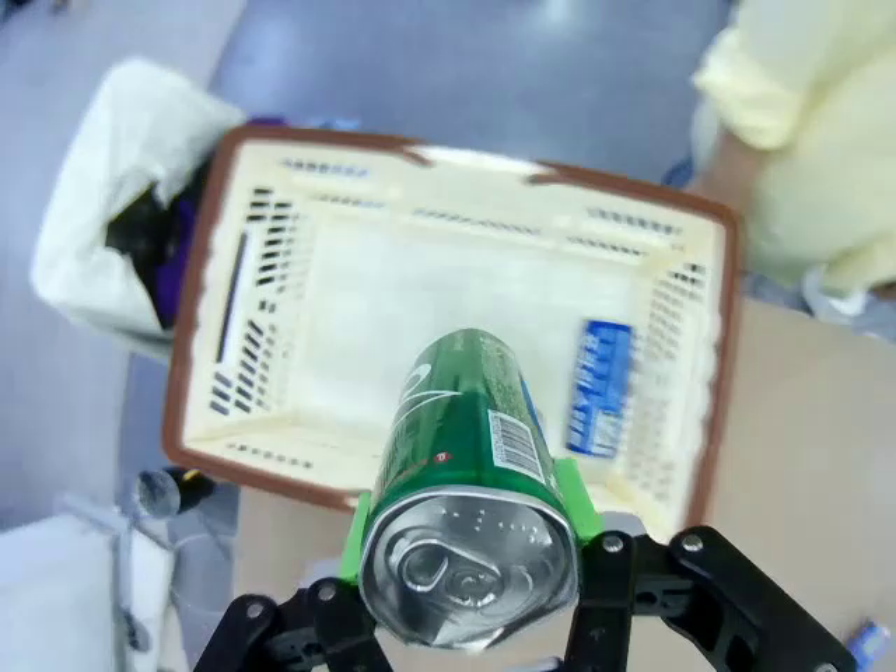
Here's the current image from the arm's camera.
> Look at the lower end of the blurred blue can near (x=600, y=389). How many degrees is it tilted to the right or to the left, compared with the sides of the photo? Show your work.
Ends: lower (x=592, y=457); upper (x=608, y=321)
Result: 7° to the left
